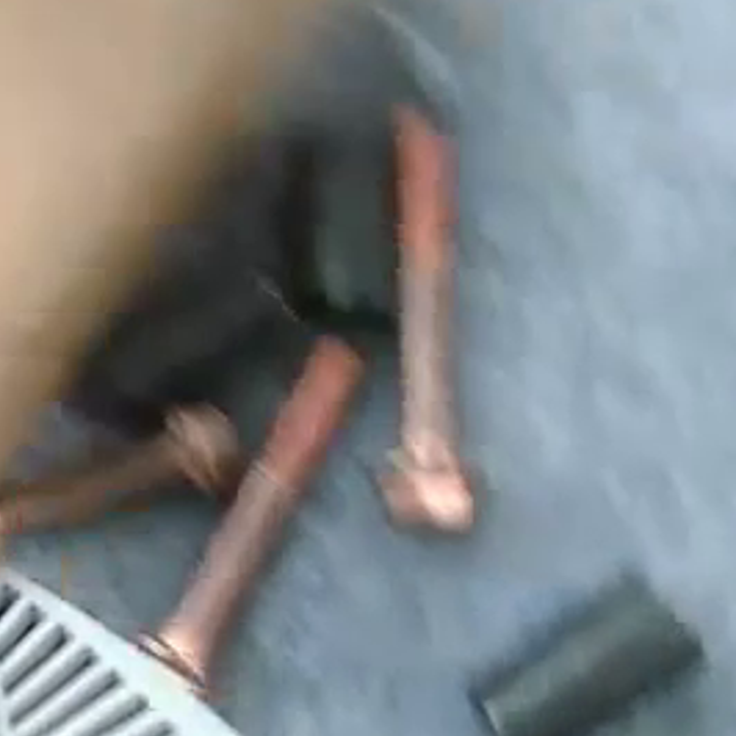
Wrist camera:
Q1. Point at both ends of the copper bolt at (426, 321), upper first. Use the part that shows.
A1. (424, 106) and (429, 532)

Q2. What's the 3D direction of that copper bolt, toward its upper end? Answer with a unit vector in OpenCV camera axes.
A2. [-0.01, -0.96, 0.27]

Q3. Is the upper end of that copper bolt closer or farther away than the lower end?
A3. farther away

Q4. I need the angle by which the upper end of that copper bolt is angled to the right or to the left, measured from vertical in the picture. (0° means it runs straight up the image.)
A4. left by 1°

